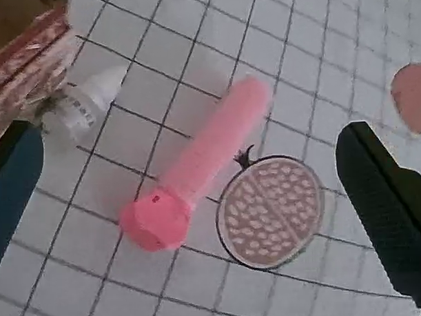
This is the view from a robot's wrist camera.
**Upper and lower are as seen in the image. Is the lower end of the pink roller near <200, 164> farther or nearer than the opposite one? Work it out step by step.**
Ends: lower <137, 245>; upper <260, 80>
Axis, upper to lower (right, down, forward): (-0.52, 0.72, -0.46)
Result: Nearer

